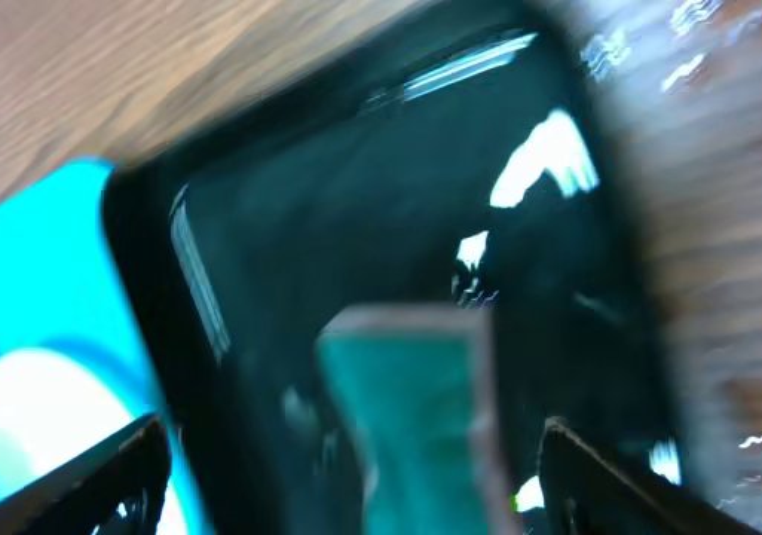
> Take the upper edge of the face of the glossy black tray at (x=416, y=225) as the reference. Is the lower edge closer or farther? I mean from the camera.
farther
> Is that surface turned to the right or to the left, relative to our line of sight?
to the left
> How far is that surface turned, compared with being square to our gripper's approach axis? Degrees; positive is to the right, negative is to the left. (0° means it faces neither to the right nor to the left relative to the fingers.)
-26
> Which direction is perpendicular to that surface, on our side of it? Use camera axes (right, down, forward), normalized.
[-0.39, 0.21, -0.90]
